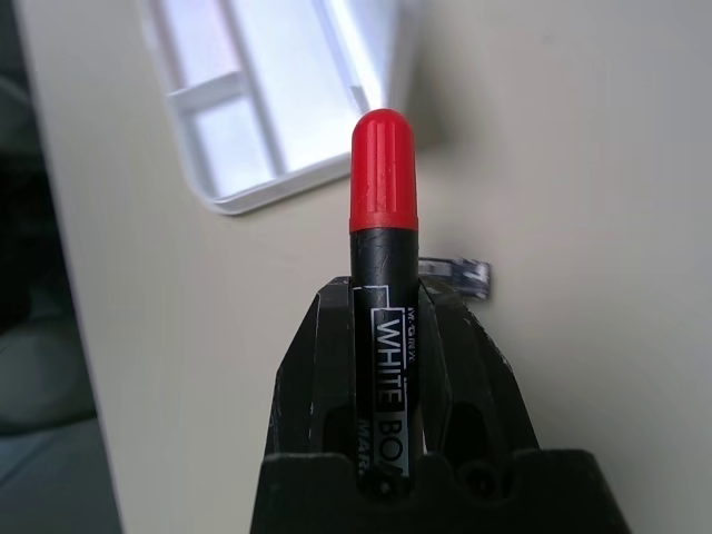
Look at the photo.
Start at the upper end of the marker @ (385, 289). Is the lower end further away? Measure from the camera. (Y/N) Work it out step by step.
Ends: lower (386, 476); upper (383, 109)
Axis, upper to lower (right, down, forward): x=0.00, y=0.98, z=-0.18
Result: N
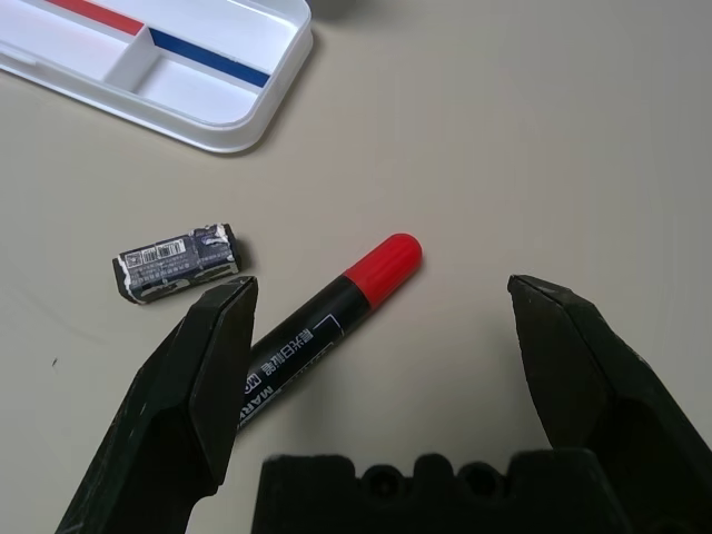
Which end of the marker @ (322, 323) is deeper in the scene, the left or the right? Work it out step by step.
Ends: left (225, 415); right (413, 237)
Axis, right to left (right, down, forward): x=-0.69, y=0.64, z=-0.33
Result: the right end
